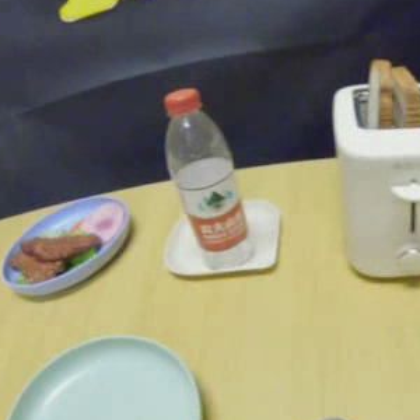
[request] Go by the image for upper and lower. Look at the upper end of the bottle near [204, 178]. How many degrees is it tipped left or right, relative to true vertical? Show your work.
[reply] Ends: upper [179, 89]; lower [233, 267]
Axis, lower to upper (right, down, forward): (-0.26, -0.86, -0.44)
Up: (-0.25, -0.83, -0.50)
Result: 0°
